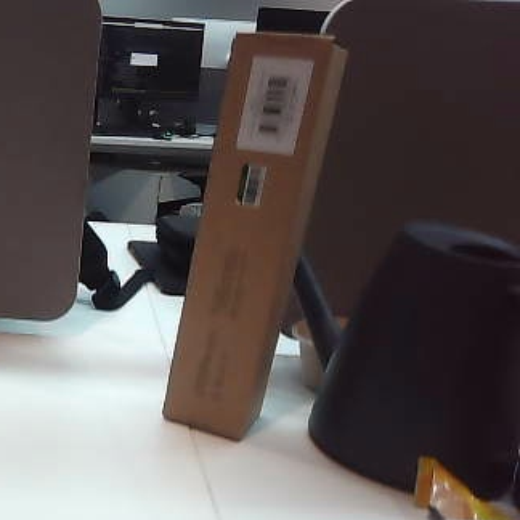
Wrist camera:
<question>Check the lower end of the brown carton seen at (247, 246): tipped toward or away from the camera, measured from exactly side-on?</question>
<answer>away</answer>
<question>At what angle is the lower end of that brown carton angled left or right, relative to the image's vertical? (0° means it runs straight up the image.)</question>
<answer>left by 11 degrees</answer>
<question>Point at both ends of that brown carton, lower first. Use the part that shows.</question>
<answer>(209, 434) and (290, 32)</answer>
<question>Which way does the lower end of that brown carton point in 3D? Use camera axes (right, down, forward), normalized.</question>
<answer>[-0.17, 0.97, 0.19]</answer>
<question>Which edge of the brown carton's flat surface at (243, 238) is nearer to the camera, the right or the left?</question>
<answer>right</answer>
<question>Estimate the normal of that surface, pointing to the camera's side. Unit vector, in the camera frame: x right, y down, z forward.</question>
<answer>[-0.24, 0.15, -0.96]</answer>
